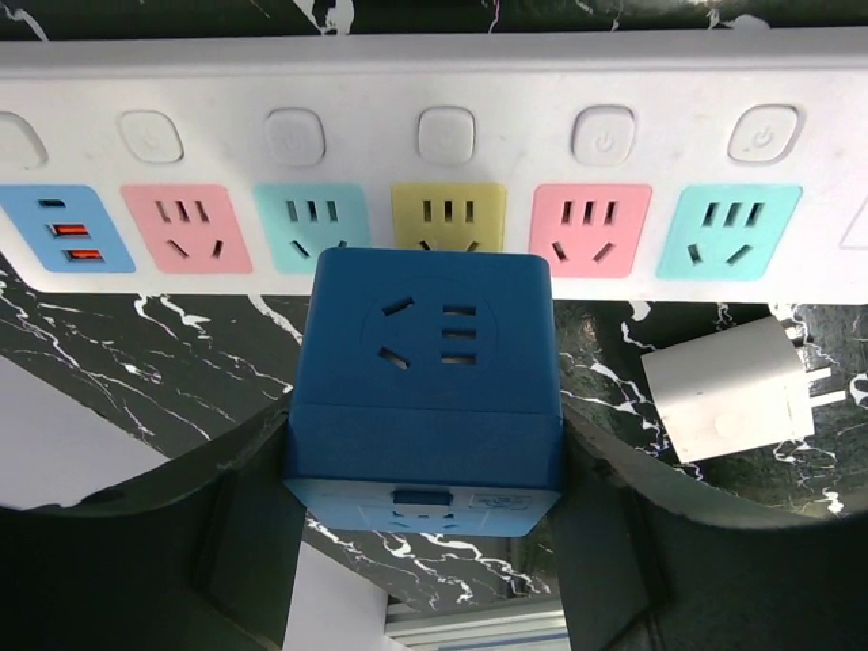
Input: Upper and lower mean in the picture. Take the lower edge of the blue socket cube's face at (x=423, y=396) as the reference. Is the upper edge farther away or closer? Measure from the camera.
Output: Farther away
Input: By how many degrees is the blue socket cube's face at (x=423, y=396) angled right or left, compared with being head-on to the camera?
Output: 0 deg
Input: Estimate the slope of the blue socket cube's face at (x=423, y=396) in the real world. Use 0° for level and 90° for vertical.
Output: 71 deg
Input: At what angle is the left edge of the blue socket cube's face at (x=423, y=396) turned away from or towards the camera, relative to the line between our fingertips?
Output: 0 deg
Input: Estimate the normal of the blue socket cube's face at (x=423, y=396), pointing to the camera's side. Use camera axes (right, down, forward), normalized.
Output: [0.01, -0.46, -0.89]
